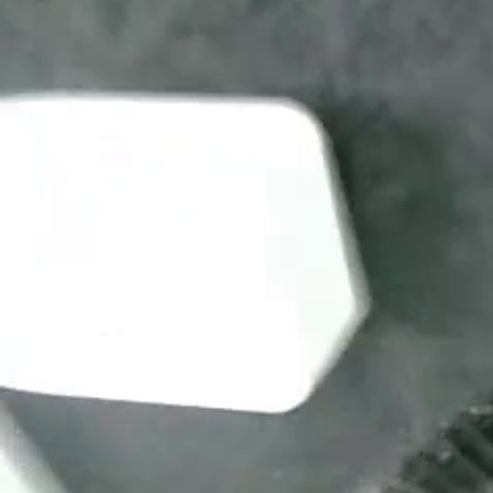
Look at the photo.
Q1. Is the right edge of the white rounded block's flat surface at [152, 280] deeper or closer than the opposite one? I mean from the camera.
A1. closer

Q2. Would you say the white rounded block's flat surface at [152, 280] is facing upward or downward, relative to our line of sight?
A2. down

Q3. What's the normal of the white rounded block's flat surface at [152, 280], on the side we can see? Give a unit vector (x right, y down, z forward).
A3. (-0.38, 0.34, -0.86)

